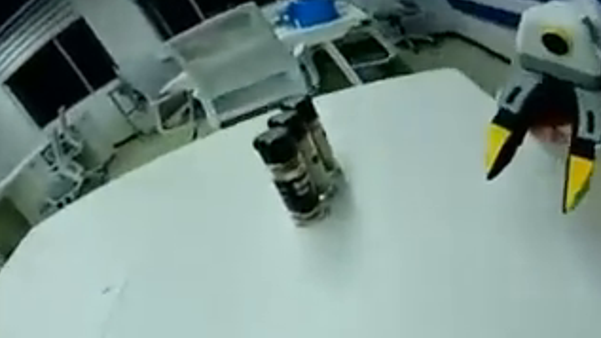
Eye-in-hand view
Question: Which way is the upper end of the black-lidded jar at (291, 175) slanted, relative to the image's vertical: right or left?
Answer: left

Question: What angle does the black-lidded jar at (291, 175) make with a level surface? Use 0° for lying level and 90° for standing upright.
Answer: 86 degrees

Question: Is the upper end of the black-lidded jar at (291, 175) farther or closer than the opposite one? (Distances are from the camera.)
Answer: closer

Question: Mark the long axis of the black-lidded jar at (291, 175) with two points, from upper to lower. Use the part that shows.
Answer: (269, 129) and (312, 221)

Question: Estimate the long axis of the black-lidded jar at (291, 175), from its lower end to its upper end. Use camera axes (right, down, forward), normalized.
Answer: (-0.37, -0.86, -0.36)

